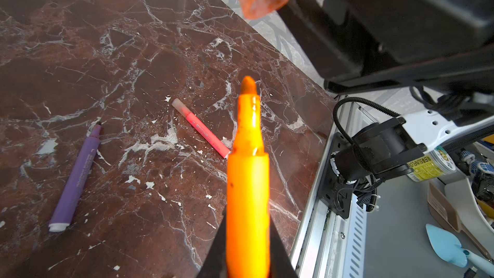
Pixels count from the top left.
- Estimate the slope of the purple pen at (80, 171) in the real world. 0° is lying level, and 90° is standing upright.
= 0 deg
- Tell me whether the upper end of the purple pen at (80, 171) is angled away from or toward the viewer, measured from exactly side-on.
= away
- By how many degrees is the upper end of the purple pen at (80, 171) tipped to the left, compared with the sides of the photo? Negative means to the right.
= -21
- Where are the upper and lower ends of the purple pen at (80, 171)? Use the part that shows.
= (99, 121) and (56, 232)
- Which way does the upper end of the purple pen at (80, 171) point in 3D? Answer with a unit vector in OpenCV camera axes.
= (-0.10, -0.88, 0.46)
